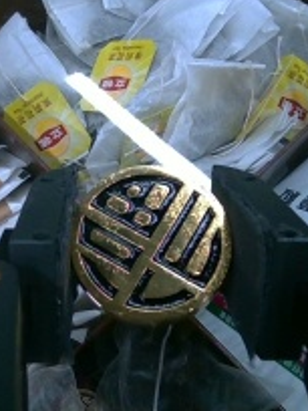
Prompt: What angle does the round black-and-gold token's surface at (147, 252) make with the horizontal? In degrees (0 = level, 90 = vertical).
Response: 5°

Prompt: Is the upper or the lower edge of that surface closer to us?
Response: lower

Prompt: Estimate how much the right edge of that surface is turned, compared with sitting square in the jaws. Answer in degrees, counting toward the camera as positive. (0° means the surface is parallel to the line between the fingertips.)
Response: 6

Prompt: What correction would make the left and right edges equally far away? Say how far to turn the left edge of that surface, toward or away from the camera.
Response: turn it 1° toward the camera

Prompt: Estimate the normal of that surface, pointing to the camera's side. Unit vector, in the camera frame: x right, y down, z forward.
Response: x=0.00, y=-0.40, z=-0.92

